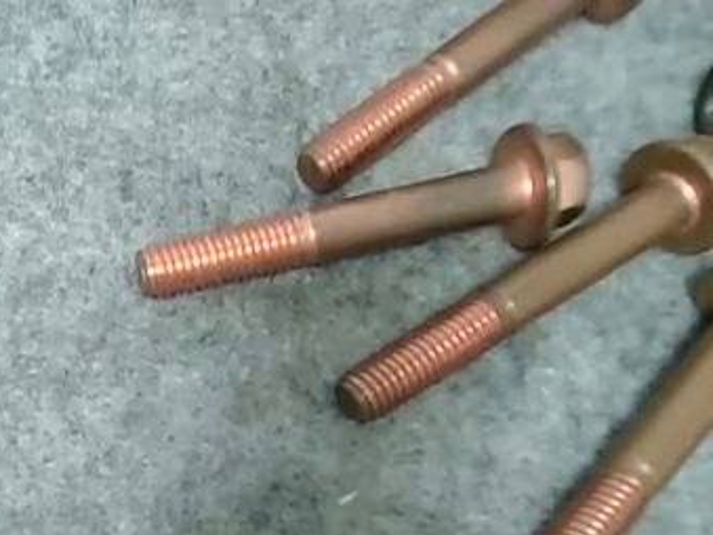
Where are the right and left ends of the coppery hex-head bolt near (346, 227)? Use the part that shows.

(588, 170) and (138, 277)

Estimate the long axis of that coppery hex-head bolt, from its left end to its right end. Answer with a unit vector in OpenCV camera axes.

x=0.94, y=-0.19, z=0.28

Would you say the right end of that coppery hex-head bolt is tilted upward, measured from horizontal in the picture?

yes

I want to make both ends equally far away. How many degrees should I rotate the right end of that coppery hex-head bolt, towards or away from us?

turn it 17 degrees towards us

